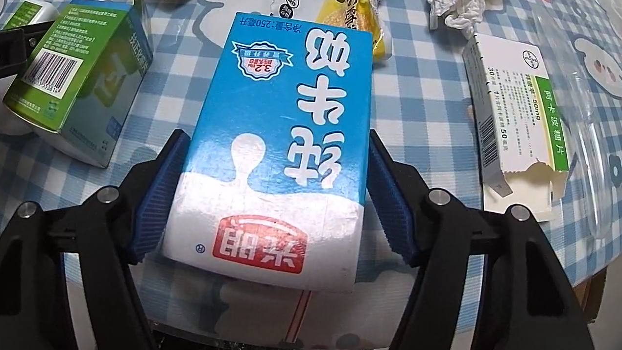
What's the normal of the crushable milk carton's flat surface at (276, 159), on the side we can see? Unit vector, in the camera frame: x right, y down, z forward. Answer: [0.09, -0.24, -0.97]
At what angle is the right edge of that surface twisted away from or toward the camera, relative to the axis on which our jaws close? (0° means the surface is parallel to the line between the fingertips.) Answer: 1 degree toward the camera
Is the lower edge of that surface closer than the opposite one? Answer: yes
